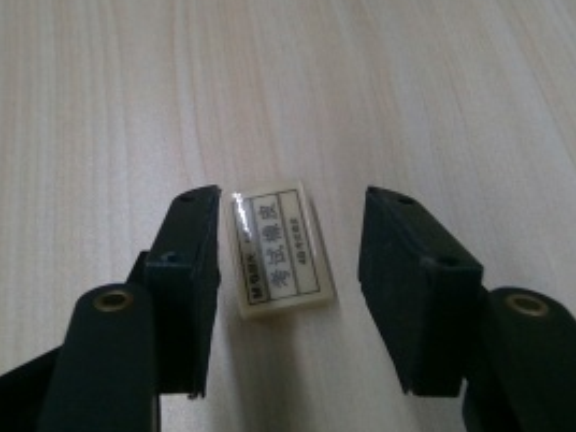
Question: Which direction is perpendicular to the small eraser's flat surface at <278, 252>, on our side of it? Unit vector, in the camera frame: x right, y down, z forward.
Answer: [-0.01, -0.29, -0.96]

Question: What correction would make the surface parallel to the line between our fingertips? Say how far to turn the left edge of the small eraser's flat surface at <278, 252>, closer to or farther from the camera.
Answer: turn it 6° closer to the camera

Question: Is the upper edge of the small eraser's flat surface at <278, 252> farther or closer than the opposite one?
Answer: farther

